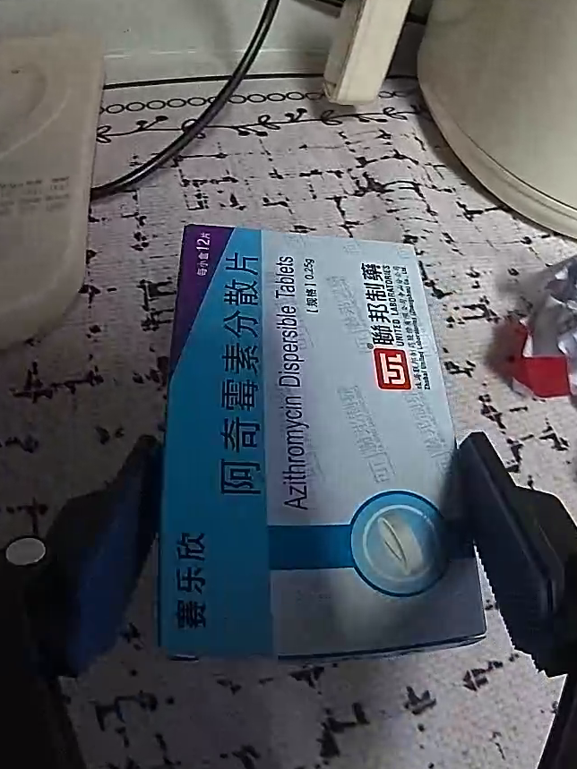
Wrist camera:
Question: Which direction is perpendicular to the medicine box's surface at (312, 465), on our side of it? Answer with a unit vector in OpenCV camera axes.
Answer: (0.17, -0.47, -0.86)

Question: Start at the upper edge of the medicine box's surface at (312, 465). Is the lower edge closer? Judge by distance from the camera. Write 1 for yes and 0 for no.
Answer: 1

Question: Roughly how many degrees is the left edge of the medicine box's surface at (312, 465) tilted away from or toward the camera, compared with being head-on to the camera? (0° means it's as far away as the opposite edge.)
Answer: toward the camera by 13°

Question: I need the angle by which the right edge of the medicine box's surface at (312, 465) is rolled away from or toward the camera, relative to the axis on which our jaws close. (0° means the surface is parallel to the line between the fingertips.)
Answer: away from the camera by 11°

